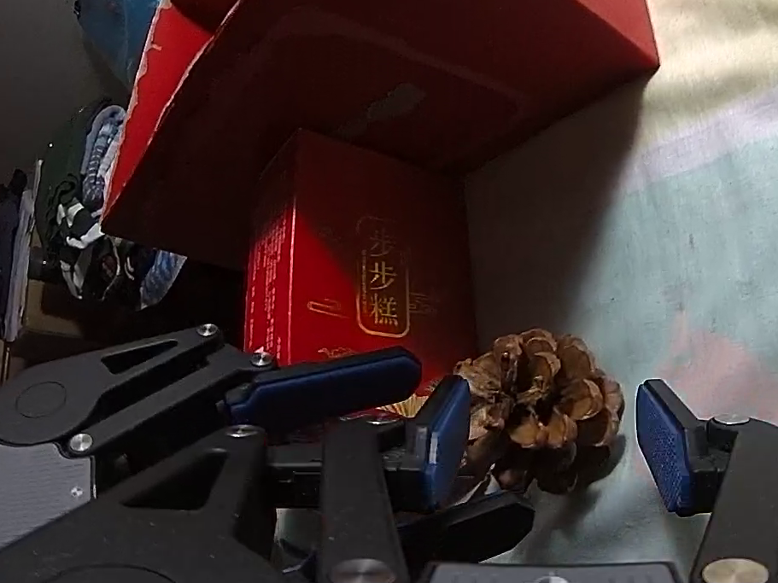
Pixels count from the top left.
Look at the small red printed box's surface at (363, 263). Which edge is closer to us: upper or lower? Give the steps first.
Normal (right, down, forward): (0.51, -0.35, -0.78)
Result: Lower
